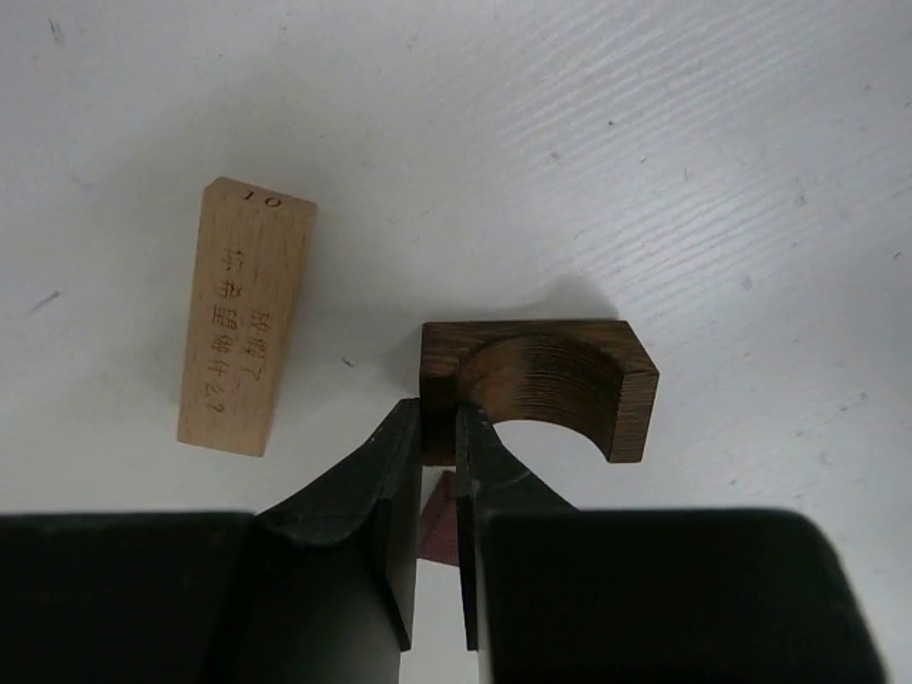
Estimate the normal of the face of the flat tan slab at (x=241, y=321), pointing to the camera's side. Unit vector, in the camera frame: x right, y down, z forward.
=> (0.06, 0.48, -0.87)
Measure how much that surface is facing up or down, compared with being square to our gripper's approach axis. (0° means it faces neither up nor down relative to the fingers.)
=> Up by 21 deg
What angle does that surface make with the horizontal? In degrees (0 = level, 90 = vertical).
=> 1 deg
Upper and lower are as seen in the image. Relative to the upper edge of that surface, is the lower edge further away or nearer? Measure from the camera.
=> Further away
